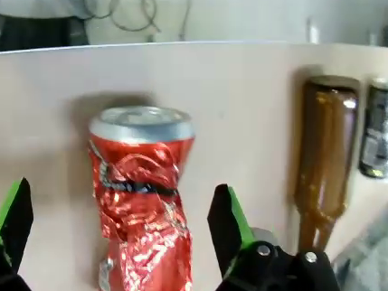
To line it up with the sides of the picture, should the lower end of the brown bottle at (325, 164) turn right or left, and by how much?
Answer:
turn it right by 5 degrees
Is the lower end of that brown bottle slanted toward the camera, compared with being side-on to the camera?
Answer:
no
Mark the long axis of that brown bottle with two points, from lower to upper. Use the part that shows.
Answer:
(311, 251) and (328, 76)
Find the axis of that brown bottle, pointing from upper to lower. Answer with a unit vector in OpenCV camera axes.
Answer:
(0.06, 0.94, 0.33)
